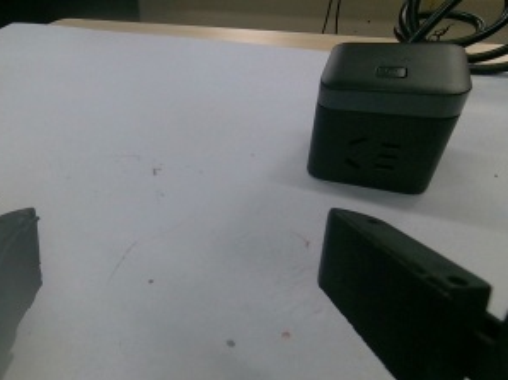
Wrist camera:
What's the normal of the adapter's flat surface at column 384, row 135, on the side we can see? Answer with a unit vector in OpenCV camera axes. (-0.27, 0.60, -0.75)
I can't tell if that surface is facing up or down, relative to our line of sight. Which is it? down
